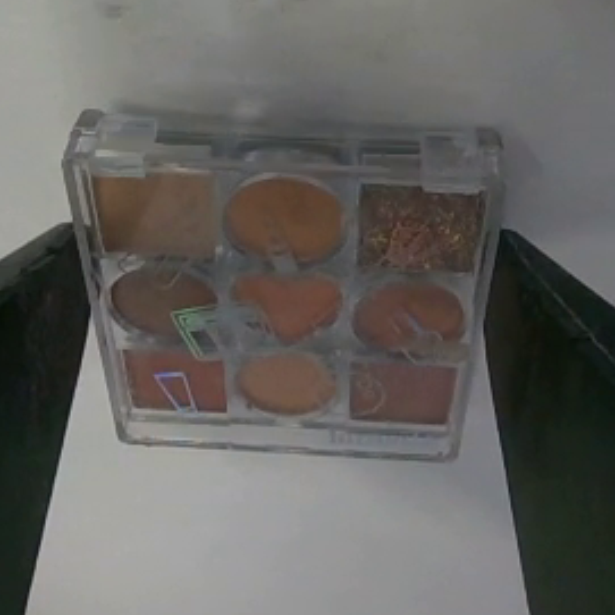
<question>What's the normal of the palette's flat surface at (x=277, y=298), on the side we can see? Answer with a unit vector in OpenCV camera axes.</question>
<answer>[-0.08, 0.67, -0.73]</answer>
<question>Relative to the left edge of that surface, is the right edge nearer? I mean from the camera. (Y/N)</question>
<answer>Y</answer>
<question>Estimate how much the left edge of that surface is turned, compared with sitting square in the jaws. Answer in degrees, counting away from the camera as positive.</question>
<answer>4</answer>
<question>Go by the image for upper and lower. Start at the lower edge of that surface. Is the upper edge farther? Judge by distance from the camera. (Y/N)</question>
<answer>N</answer>
